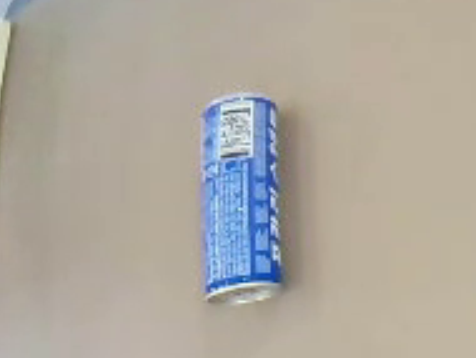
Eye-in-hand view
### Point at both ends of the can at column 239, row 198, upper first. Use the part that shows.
column 242, row 94 and column 240, row 302

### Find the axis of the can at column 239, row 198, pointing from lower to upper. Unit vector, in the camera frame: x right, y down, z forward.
(-0.04, -0.96, 0.27)

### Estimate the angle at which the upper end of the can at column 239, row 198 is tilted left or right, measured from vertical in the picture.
Right by 1°.

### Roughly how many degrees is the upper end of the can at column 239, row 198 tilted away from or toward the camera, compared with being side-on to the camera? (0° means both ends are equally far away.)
Away from the camera by 15°.

